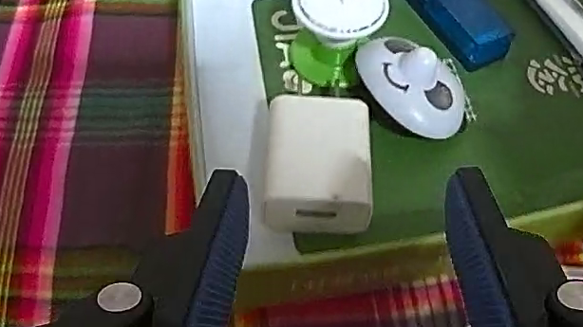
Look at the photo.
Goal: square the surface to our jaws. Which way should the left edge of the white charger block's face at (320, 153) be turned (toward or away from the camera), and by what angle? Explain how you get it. Normal (right, down, forward): (0.07, -0.54, -0.84)
Line between the fingertips: (1.00, 0.01, -0.07)
Result: Turn it away from the camera by 7 deg.
